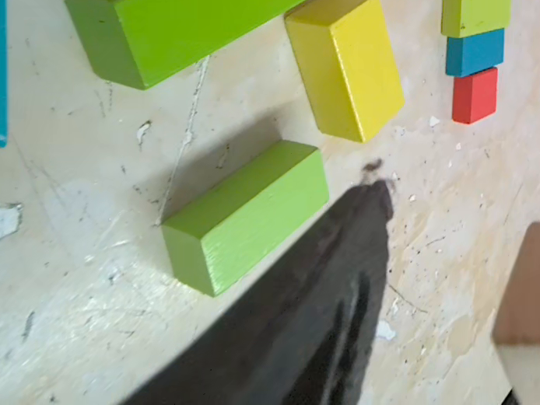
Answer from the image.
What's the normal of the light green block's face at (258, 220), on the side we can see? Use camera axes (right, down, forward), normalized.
[0.59, 0.25, -0.76]

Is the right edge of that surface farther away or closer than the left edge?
farther away

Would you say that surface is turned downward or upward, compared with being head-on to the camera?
down

